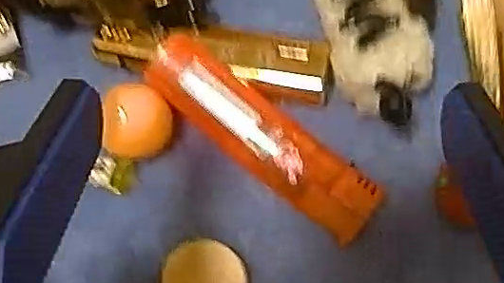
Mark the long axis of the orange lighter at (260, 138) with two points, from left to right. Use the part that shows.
(156, 47) and (367, 223)
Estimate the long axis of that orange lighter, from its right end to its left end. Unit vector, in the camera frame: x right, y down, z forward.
x=-0.75, y=-0.65, z=0.14
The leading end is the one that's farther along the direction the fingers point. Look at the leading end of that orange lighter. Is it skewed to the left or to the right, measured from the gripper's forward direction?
Left
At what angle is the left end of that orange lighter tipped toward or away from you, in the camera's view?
Away by 8°
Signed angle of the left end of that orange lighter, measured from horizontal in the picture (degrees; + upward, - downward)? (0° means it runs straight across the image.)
40
